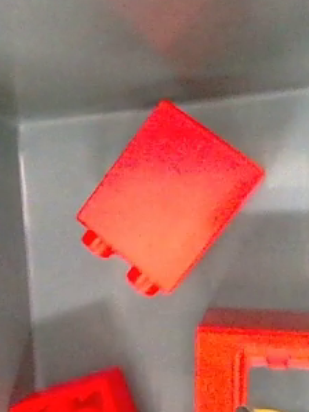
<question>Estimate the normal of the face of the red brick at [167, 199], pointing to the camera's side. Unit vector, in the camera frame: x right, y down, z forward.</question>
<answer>(-0.19, -0.01, -0.98)</answer>
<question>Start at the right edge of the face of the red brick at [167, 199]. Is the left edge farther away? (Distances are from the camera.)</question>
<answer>yep</answer>
